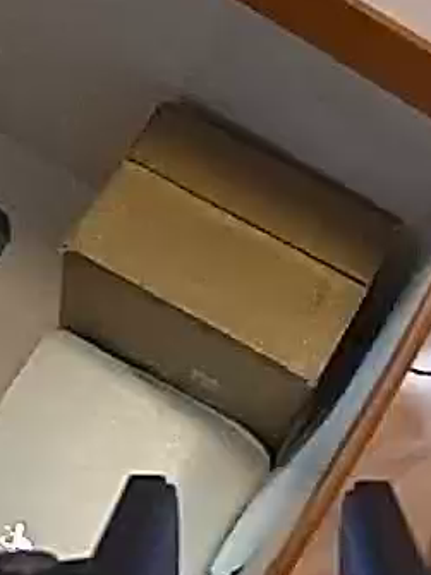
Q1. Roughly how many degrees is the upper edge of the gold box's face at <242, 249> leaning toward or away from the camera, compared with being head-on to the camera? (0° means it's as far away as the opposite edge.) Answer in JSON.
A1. {"direction": "away", "degrees": 25}

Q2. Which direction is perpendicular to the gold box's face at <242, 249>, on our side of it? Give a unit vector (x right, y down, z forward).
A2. [0.10, -0.40, -0.91]

